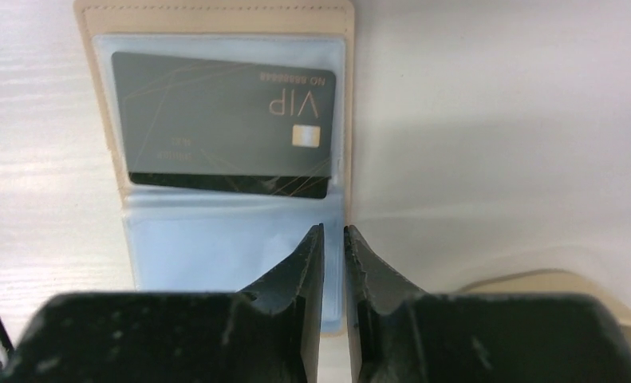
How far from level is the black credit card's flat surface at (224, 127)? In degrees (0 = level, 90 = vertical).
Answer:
2 deg.
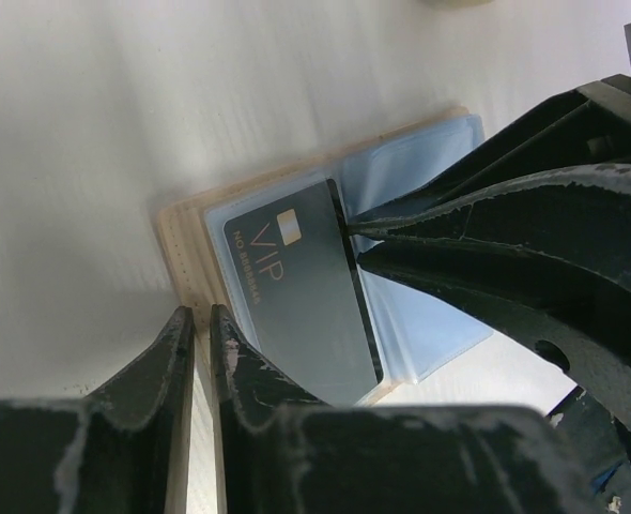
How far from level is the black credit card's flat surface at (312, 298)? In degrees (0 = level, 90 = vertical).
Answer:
3 deg.
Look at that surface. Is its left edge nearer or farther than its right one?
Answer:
Nearer.
